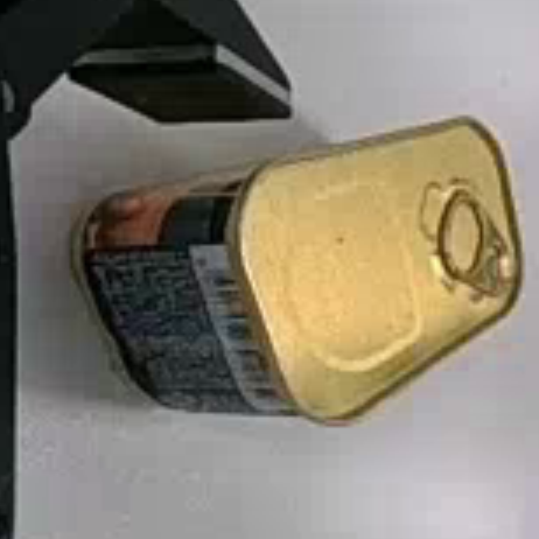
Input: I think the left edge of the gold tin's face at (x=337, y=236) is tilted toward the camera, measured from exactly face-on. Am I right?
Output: yes
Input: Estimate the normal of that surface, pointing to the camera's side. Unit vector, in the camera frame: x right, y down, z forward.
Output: (0.69, -0.06, -0.72)
